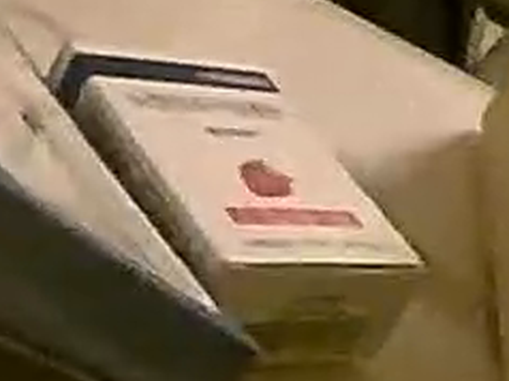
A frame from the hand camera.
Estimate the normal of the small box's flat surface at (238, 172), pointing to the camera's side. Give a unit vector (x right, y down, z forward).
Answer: (0.39, -0.80, -0.45)
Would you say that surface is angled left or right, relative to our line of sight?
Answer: right
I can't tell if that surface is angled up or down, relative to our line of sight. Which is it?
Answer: up
